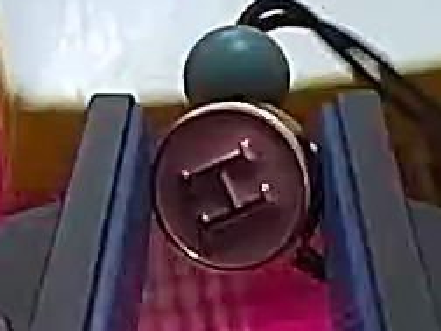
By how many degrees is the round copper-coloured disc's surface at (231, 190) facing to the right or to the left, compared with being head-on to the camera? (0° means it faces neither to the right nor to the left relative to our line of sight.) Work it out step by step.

Normal (right, down, forward): [-0.33, 0.05, -0.94]
Result: 19 deg to the left.

